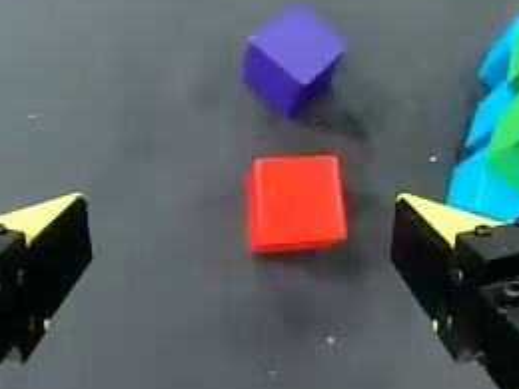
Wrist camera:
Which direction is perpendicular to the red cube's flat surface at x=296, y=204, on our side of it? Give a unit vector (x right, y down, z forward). (0.10, -0.24, -0.97)
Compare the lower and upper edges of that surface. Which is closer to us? Lower.
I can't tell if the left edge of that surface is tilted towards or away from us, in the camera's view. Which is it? Towards.
